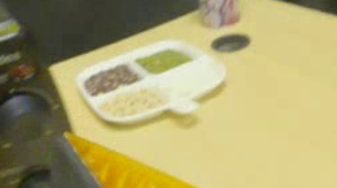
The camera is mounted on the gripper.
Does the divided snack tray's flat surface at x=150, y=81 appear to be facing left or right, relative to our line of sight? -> left
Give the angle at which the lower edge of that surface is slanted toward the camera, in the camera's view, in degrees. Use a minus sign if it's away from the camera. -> 60
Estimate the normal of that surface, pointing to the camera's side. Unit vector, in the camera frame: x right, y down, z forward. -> [-0.14, -0.83, -0.53]
